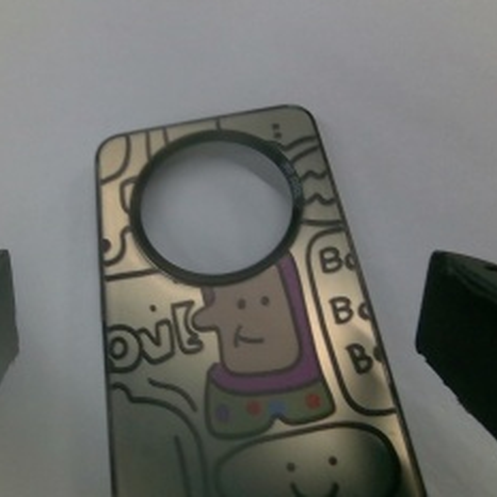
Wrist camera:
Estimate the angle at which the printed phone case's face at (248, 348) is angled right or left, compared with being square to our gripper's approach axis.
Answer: 12° left.
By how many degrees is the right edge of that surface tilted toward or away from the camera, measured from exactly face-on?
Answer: 0°.
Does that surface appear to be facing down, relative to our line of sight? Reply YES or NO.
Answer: NO
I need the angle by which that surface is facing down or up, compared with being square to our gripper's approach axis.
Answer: 41° up.
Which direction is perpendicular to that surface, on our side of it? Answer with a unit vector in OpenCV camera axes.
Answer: [0.00, -0.37, -0.93]
